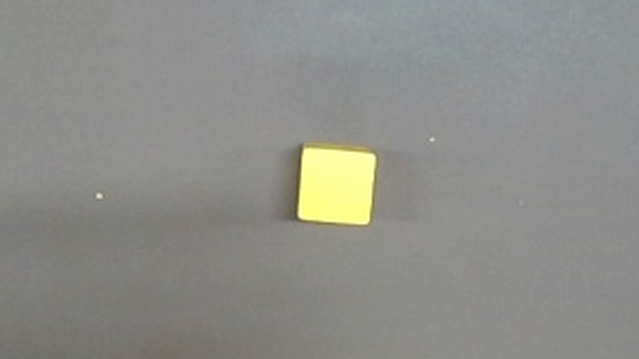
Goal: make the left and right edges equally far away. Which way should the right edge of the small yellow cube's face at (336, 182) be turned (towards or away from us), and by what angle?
turn it 3° away from us
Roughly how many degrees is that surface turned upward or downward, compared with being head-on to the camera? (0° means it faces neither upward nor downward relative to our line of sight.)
3° down
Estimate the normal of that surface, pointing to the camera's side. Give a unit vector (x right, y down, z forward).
[-0.08, 0.05, -1.00]
